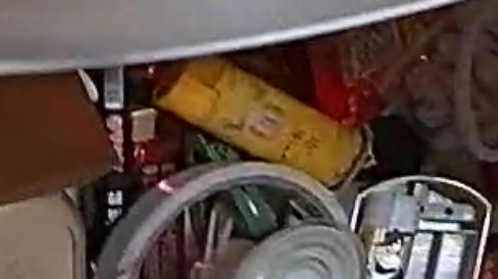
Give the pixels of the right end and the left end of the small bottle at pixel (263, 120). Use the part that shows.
(355, 164) and (172, 71)
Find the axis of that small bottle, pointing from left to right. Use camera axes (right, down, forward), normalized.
(0.71, 0.42, 0.56)
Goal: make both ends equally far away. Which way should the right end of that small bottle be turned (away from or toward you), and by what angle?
turn it 35 degrees toward me
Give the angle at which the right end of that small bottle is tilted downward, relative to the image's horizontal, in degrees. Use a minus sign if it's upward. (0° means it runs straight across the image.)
27
